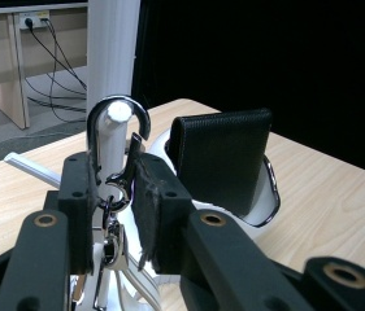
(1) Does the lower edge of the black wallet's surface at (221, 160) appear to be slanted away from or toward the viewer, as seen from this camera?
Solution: Away.
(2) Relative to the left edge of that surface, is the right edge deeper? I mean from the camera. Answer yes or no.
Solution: Yes.
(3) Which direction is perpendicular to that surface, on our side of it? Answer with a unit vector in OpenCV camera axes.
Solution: x=0.54, y=0.31, z=-0.78
